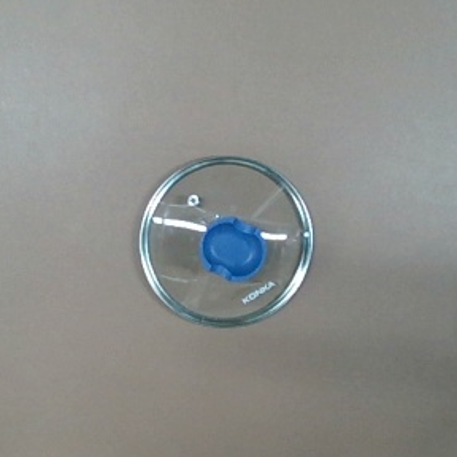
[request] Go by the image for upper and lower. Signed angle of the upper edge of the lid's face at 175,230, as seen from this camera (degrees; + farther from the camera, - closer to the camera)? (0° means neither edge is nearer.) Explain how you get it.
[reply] Normal (right, down, forward): x=0.12, y=0.10, z=-0.99
Result: -6
